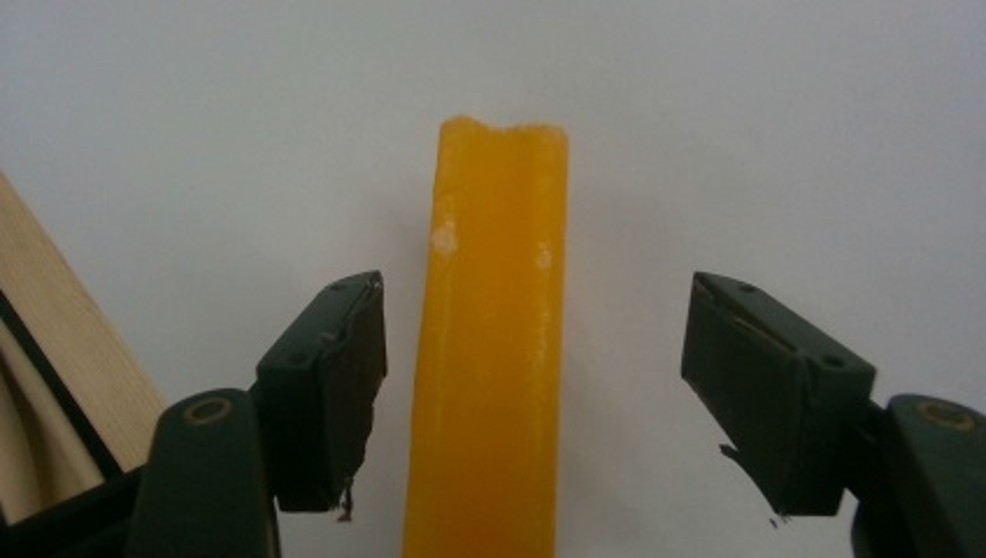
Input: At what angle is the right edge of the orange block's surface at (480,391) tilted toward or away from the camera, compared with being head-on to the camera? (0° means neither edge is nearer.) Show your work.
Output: Normal (right, down, forward): [-0.02, -0.14, -0.99]
Result: 3° toward.
